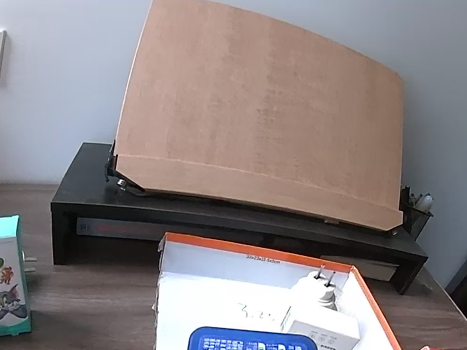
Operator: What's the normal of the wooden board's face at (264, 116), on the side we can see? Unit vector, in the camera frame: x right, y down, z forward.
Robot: [0.31, -0.18, -0.93]
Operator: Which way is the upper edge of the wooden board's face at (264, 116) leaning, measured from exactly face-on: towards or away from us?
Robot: away
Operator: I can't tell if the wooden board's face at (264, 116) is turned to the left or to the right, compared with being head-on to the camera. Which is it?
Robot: right
